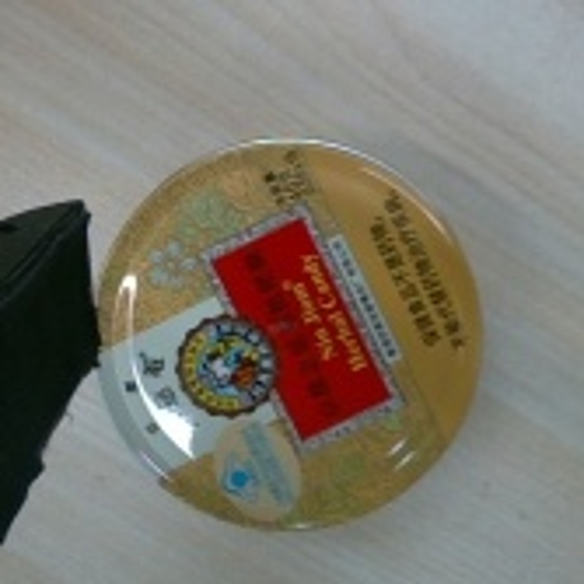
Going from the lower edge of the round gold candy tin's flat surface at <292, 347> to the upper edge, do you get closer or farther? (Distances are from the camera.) closer
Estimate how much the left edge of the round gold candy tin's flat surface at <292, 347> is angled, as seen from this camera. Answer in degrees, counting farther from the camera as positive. 2
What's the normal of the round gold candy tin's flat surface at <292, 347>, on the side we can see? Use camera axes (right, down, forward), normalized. [-0.04, 0.17, -0.99]
